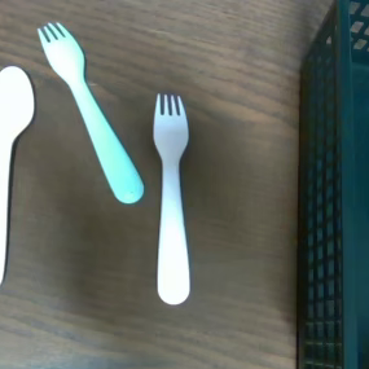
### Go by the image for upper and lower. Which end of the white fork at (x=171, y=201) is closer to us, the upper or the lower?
the lower end

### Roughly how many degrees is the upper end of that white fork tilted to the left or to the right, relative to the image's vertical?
1° to the left

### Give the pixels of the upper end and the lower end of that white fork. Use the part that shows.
(x=170, y=94) and (x=173, y=304)

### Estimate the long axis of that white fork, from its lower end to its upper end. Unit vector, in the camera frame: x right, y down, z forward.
(-0.03, -0.95, 0.32)

